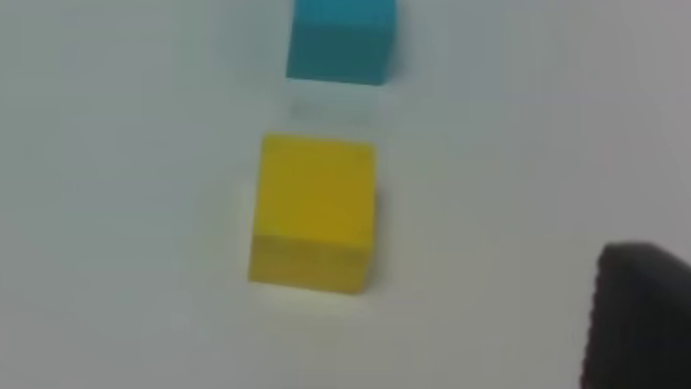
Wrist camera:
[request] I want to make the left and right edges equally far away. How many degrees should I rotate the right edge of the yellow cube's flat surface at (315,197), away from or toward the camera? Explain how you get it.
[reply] Normal (right, down, forward): [0.14, -0.47, -0.87]
Result: Turn it 8° toward the camera
